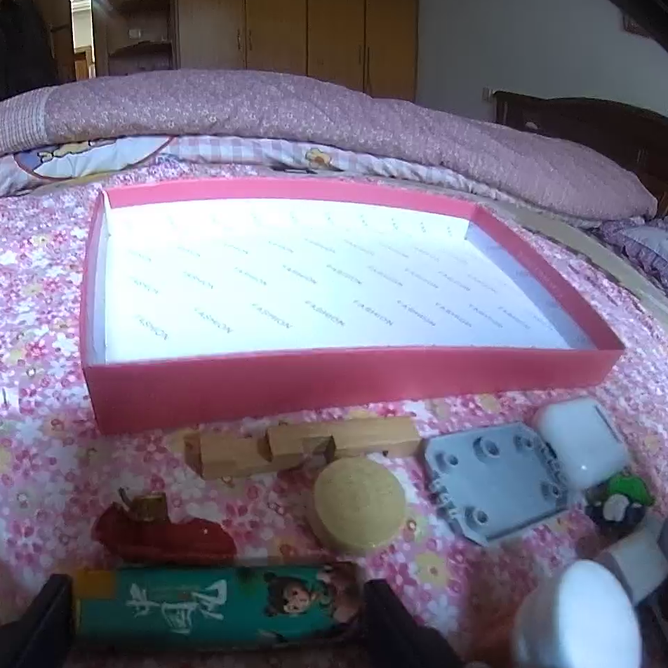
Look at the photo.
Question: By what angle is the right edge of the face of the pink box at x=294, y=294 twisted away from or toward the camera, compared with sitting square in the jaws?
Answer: 0°

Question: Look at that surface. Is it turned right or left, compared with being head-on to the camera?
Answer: right

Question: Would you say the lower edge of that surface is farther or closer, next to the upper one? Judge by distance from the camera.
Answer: closer

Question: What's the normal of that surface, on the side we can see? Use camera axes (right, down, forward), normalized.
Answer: x=0.22, y=-0.77, z=-0.59

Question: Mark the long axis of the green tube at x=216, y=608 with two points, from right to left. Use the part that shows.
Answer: x=360, y=600 and x=72, y=605

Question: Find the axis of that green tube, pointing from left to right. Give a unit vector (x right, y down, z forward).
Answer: x=0.96, y=0.04, z=0.29

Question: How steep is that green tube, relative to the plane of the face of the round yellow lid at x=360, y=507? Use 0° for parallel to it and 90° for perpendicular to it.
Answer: 0°

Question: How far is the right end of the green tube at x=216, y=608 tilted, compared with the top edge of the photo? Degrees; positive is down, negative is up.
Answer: -1

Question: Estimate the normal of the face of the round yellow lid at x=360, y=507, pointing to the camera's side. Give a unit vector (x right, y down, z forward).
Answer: x=0.23, y=-0.72, z=-0.66

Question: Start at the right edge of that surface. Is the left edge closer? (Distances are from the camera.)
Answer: yes

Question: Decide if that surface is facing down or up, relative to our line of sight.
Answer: up

